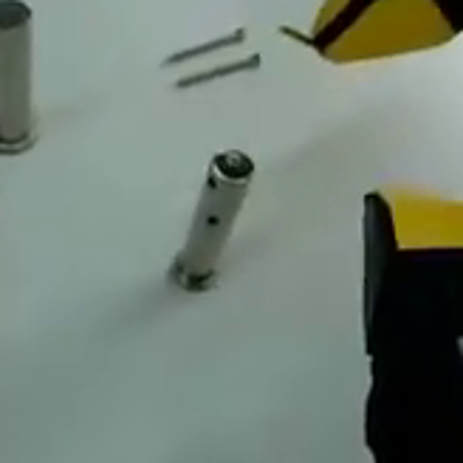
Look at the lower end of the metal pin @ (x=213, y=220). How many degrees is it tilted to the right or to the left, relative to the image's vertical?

20 degrees left

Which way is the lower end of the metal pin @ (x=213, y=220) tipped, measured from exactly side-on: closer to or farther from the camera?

farther

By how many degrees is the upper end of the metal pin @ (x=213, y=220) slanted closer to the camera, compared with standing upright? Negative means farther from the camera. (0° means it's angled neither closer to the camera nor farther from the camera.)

-2

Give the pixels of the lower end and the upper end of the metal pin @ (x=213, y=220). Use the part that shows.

(x=187, y=289) and (x=238, y=151)

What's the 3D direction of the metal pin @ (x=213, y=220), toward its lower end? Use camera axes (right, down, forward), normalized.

(-0.23, 0.59, 0.77)

